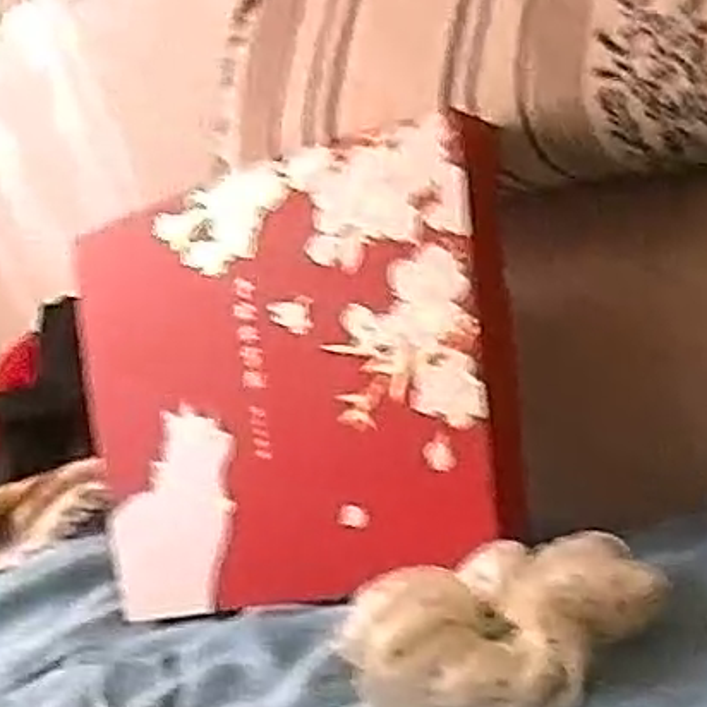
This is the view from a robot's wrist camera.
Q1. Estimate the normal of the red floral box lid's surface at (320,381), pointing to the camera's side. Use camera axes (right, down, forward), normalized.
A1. [-0.53, 0.00, -0.85]

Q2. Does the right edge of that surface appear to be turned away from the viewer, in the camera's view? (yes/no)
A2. no

